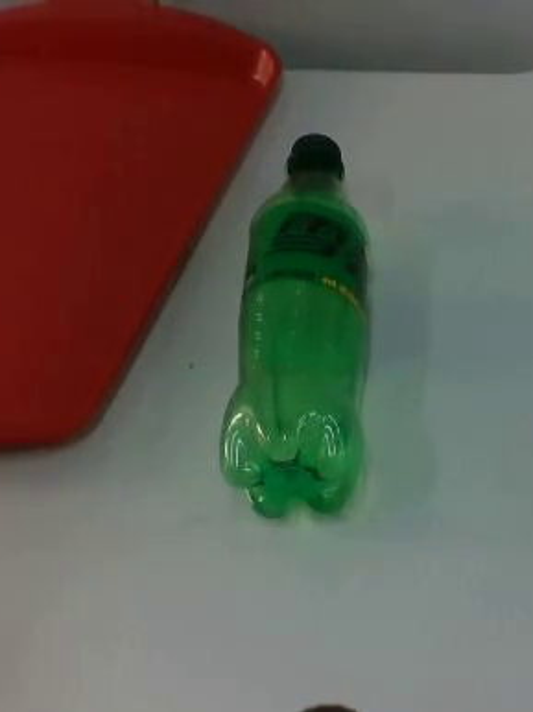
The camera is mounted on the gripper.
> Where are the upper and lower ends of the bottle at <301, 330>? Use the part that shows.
<320, 135> and <283, 517>
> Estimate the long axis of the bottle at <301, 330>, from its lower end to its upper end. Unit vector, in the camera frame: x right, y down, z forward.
[0.09, -0.74, 0.67]
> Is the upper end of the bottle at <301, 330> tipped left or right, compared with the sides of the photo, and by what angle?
Right by 6 deg.
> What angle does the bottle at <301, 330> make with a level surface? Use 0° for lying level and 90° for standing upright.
3 deg.
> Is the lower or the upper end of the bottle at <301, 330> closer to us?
The lower end.
